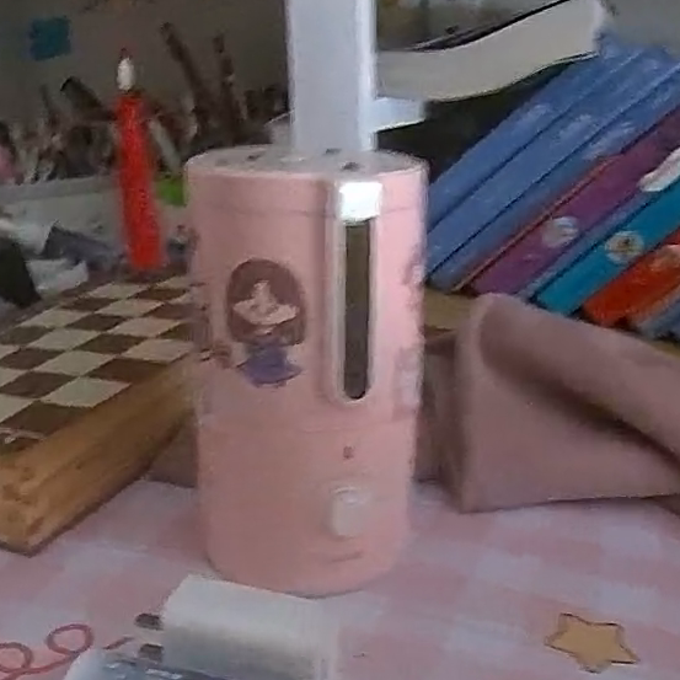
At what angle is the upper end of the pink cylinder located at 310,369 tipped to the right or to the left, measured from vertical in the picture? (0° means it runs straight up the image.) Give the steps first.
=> Ends: upper 307,148; lower 308,594
Result: 0°.
